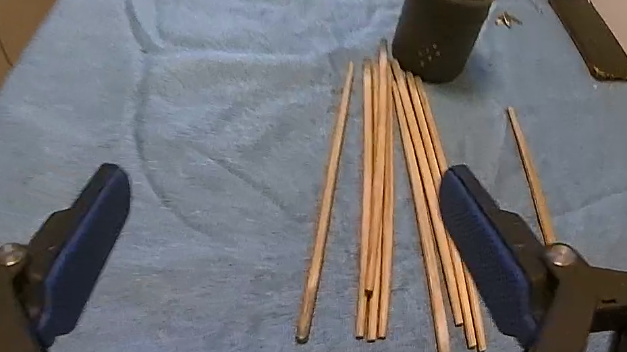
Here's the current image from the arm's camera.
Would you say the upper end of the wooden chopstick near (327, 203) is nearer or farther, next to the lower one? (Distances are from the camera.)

farther

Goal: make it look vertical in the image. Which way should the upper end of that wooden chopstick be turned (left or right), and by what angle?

turn it 10 degrees left

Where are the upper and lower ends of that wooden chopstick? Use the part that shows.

(349, 62) and (299, 343)

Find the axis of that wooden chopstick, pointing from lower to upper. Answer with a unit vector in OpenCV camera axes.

[0.16, -0.83, 0.54]

